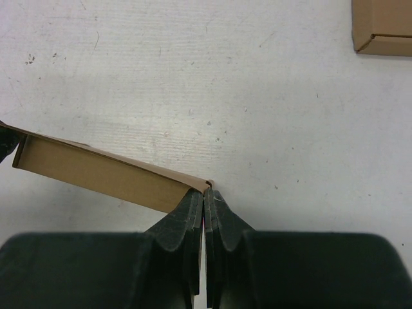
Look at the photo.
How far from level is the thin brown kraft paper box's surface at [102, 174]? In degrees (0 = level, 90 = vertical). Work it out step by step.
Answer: Normal (right, down, forward): [-0.08, 0.05, -1.00]
Up: [-0.03, -0.12, -0.99]
Result: 10 degrees
